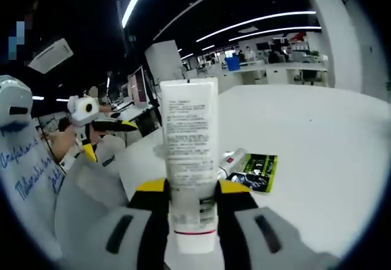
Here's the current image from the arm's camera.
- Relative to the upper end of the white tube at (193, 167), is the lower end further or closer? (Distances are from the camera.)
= further
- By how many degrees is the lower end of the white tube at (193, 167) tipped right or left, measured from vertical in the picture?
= right by 2 deg
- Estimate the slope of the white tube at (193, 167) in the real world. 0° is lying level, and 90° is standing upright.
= 62 deg
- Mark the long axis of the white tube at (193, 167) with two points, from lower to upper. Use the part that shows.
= (197, 253) and (190, 78)
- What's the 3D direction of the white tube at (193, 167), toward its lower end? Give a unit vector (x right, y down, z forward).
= [0.03, 1.00, 0.09]
